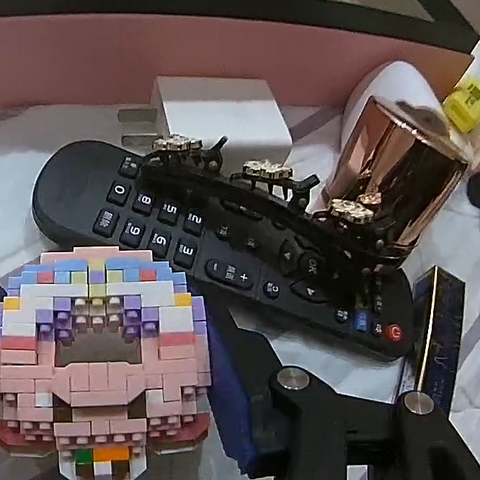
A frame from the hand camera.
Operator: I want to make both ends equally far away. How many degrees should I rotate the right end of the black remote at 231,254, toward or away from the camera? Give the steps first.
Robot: Ends: right 417,338; left 42,168
Axis, left to right (right, down, forward): x=0.89, y=0.41, z=0.21
Result: turn it toward the camera by 15 deg
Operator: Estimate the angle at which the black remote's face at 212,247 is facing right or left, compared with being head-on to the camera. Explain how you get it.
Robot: Normal (right, down, forward): x=0.39, y=-0.46, z=-0.80
Result: right by 23 deg
